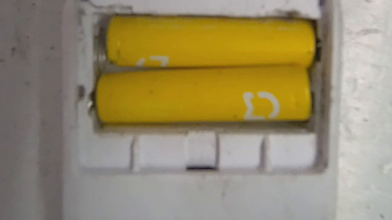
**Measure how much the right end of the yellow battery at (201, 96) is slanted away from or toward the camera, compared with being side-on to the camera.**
away by 2 degrees

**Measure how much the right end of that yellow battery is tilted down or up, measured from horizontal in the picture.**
up by 1 degree

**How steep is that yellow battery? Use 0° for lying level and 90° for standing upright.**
0 degrees

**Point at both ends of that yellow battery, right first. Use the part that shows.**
(310, 93) and (95, 99)

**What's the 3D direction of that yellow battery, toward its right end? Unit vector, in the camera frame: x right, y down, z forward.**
(1.00, -0.03, 0.01)

